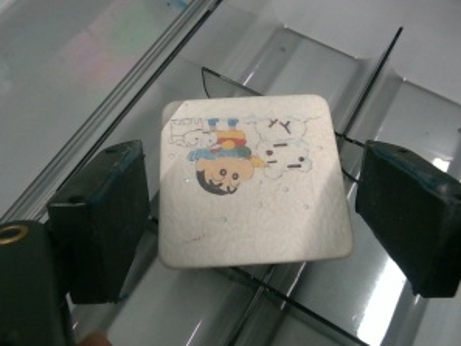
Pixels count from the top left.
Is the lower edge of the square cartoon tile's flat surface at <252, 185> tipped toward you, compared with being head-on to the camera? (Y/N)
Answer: Y
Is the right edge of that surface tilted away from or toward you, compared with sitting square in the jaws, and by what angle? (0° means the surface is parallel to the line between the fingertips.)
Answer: 1 degree toward me
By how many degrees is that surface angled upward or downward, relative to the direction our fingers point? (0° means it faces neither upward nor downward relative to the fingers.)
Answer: 40 degrees upward
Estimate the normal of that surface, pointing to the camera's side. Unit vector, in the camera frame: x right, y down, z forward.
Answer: x=-0.03, y=-0.41, z=-0.91
